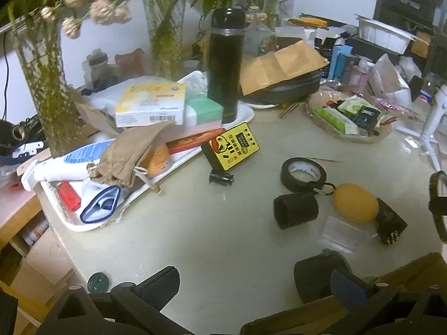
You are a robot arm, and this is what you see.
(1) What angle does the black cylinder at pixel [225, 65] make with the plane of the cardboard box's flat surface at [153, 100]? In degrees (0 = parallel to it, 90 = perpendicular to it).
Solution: 78 degrees
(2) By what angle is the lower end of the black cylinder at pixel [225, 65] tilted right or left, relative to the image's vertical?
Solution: 0 degrees
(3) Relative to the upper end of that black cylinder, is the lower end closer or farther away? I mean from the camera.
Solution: farther away
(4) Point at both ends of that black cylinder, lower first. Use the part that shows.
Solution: [226, 123] and [226, 8]
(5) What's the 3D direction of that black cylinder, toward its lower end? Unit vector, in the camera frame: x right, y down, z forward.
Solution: [0.04, 0.77, 0.63]
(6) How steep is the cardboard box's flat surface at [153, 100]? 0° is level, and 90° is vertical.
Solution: 10 degrees
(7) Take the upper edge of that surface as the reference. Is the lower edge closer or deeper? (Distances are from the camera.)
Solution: closer
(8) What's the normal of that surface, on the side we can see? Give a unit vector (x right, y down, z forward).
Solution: [0.13, -0.69, -0.71]
